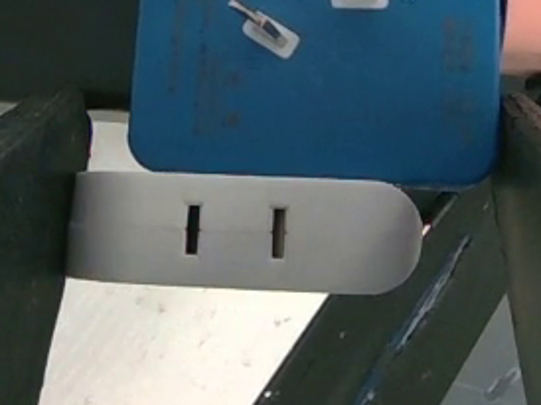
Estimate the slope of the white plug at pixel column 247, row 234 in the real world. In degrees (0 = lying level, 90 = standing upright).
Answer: 53 degrees
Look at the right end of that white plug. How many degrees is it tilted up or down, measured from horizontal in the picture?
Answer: down by 2 degrees
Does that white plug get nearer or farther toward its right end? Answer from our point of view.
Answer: nearer
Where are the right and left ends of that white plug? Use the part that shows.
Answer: column 421, row 241 and column 70, row 226
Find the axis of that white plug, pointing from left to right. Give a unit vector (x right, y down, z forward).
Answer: (0.99, 0.04, -0.14)
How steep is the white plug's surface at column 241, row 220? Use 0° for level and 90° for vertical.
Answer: 60 degrees
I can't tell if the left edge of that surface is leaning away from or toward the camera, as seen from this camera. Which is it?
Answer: away
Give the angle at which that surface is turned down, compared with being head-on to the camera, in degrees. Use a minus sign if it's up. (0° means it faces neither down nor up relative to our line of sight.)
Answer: -1
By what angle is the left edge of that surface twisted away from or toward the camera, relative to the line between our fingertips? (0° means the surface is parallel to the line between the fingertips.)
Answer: away by 4 degrees
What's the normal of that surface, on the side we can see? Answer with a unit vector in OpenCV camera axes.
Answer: (-0.14, -0.03, -0.99)
